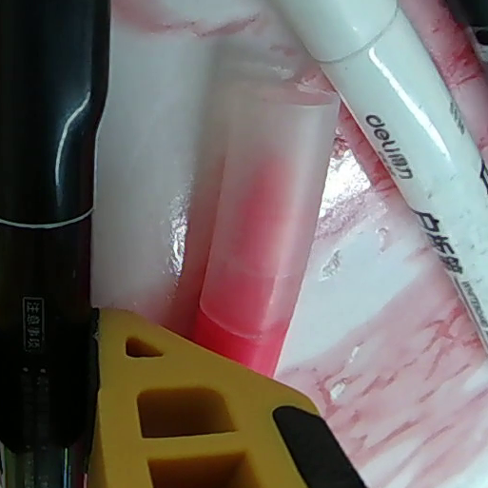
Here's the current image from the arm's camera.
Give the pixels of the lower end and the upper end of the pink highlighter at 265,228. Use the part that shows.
234,371 and 287,81
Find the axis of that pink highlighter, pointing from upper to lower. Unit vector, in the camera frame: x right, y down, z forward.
(-0.14, 0.93, 0.34)
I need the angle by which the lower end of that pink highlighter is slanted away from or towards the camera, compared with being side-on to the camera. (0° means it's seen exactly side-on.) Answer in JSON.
{"direction": "away", "degrees": 19}
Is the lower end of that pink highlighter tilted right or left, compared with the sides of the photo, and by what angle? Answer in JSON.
{"direction": "left", "degrees": 10}
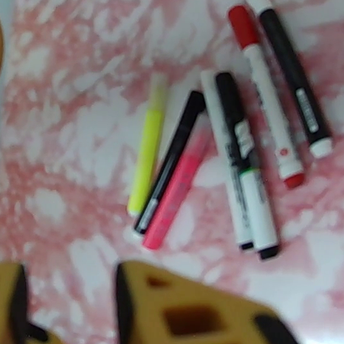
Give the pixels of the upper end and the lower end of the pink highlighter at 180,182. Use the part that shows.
209,114 and 148,249
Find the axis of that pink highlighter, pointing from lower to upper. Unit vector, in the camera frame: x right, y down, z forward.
(0.37, -0.88, -0.29)
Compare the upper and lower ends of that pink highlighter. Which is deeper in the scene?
The lower end
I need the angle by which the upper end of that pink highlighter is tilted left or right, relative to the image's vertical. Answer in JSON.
{"direction": "right", "degrees": 24}
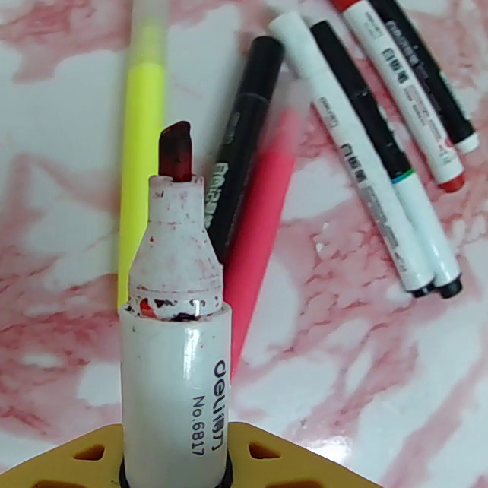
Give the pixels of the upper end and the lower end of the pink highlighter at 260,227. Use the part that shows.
293,79 and 221,373
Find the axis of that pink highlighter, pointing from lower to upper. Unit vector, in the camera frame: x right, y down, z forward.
(0.24, -0.94, 0.23)
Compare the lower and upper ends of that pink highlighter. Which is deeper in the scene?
The upper end
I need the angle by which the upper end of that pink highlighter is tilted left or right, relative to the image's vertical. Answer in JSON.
{"direction": "right", "degrees": 14}
